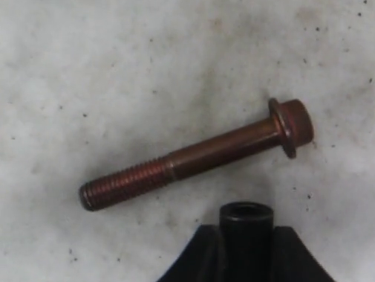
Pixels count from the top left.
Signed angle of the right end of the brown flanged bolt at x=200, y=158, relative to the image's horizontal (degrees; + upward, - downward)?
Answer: 20
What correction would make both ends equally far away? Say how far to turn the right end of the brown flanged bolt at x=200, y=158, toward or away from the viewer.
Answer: Turn it 6 degrees away from the viewer
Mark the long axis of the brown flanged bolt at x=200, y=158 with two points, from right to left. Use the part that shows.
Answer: x=310, y=117 and x=81, y=202
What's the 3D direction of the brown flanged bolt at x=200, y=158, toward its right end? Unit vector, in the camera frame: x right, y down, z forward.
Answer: x=0.93, y=-0.35, z=-0.11
